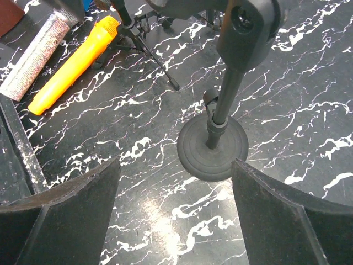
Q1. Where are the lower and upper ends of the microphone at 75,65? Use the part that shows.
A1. 33,113 and 116,19

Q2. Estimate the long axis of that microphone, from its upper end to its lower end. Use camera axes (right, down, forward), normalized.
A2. x=-0.67, y=0.74, z=0.02

